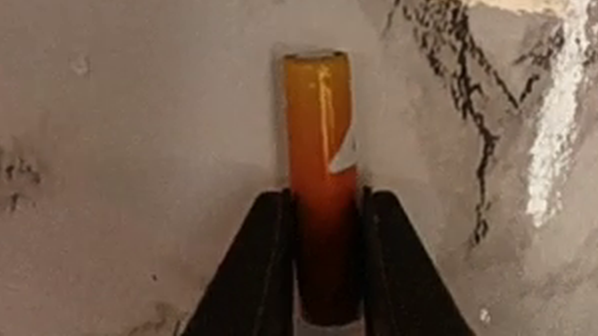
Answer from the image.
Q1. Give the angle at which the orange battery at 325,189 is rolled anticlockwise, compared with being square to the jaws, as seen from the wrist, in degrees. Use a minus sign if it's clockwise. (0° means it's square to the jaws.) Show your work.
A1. Ends: upper 313,53; lower 337,325
Axis, lower to upper (right, down, forward): [-0.08, -0.95, -0.29]
Fingers: [0.03, -0.76, 0.65]
Result: 4

